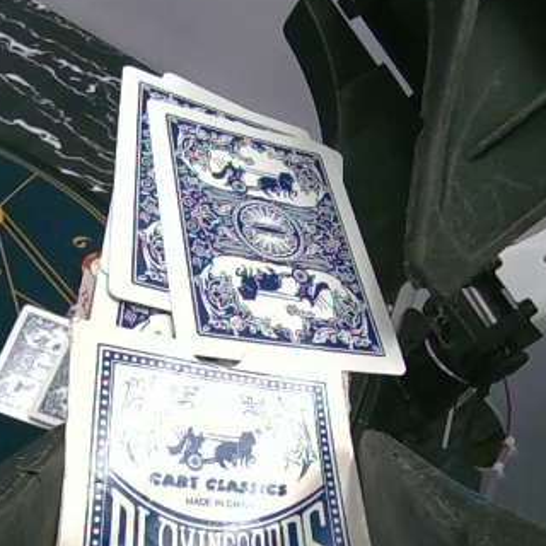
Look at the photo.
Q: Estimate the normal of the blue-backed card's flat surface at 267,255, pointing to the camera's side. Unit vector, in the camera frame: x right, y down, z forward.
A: [0.45, -0.64, -0.63]
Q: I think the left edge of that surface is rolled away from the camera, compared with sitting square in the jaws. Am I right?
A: no
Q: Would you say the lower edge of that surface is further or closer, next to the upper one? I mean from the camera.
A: closer
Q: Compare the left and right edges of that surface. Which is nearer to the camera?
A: the left edge
